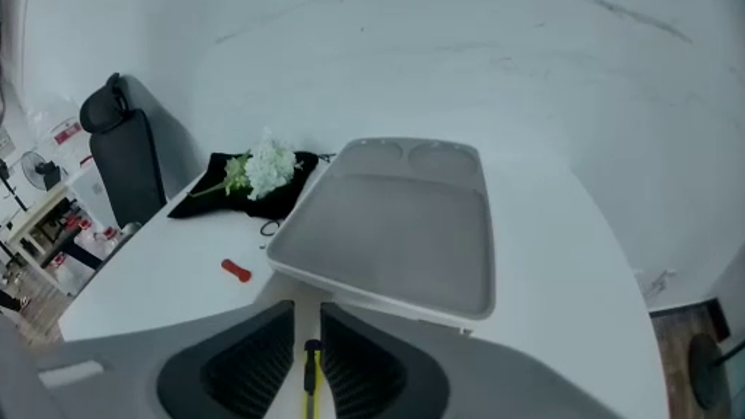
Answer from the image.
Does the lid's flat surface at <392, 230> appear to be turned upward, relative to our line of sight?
Yes
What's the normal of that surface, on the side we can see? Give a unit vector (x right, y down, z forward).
(-0.03, -0.72, -0.69)
